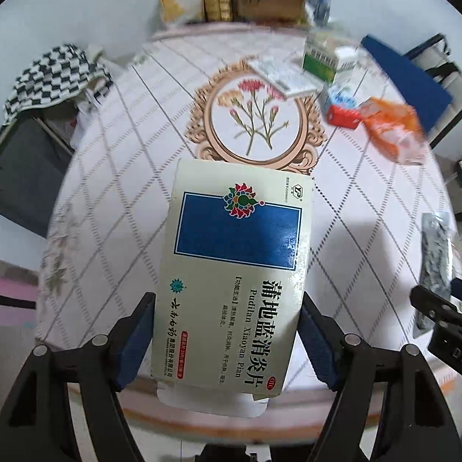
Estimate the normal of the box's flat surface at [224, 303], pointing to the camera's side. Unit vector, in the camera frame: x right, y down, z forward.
x=0.04, y=-0.12, z=-0.99
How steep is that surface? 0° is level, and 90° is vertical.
13 degrees.
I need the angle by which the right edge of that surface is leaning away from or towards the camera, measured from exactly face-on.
1 degree away.
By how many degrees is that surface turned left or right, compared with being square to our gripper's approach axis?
1 degree left.
